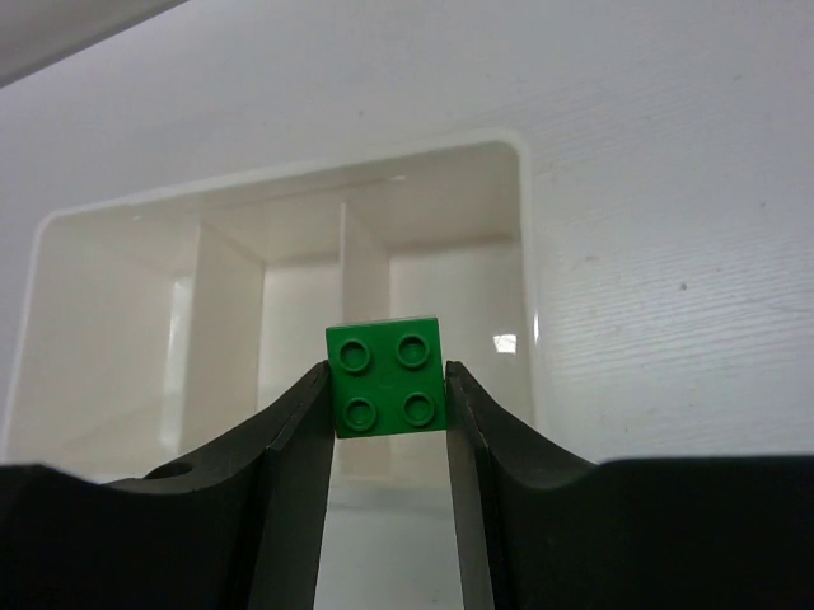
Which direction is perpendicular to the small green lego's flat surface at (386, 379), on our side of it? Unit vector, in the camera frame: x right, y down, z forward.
x=0.02, y=0.13, z=-0.99
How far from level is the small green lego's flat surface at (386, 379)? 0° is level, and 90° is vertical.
28°
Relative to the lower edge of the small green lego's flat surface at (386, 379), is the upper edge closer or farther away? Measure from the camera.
closer
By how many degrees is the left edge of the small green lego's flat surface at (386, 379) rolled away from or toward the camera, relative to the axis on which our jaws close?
toward by 2°
